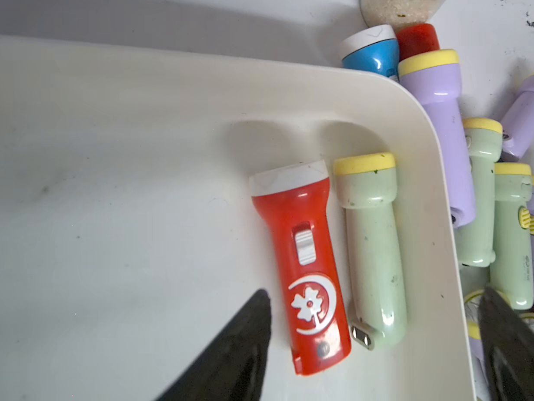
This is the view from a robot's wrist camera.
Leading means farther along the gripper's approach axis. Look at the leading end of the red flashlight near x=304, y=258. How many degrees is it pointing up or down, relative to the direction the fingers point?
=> up by 66°
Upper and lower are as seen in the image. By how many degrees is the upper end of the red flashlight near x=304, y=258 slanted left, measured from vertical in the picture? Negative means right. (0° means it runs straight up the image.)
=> 11
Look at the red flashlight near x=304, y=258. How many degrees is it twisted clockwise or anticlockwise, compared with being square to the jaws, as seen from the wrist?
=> anticlockwise by 11°
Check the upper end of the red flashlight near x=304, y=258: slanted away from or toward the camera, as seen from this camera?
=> toward
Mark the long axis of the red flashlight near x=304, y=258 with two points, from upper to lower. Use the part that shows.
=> x=287, y=166 and x=326, y=368
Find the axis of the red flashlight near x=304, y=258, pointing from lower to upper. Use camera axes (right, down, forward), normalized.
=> [-0.22, -0.96, -0.18]
